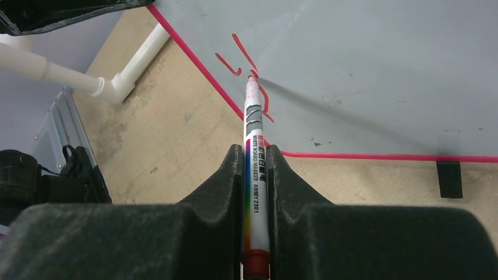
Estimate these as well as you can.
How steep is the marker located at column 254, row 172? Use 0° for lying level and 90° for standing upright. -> 28 deg
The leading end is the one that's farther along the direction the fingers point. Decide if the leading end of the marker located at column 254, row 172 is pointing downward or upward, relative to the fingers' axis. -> Down
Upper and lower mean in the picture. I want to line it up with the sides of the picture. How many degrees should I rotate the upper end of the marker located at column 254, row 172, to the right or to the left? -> Turn it right by 1 deg
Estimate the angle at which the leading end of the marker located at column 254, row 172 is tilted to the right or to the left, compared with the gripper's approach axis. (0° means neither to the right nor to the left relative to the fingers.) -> Left by 2 deg
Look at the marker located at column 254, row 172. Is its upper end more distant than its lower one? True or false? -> True
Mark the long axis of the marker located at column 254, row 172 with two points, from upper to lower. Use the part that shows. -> column 252, row 76 and column 257, row 279
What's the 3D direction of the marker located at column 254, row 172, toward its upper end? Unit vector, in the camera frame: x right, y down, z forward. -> x=0.00, y=-0.62, z=0.78
